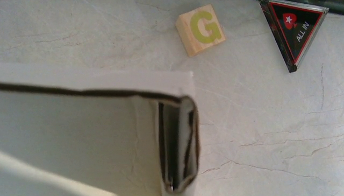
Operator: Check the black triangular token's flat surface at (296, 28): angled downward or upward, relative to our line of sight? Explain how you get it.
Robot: Normal (right, down, forward): [0.24, -0.10, -0.97]
Result: up
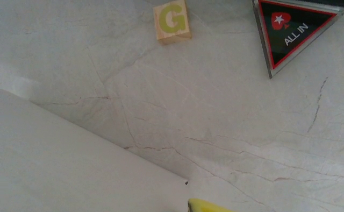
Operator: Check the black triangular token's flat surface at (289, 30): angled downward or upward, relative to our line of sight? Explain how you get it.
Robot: Normal (right, down, forward): [-0.25, -0.11, -0.96]
Result: up
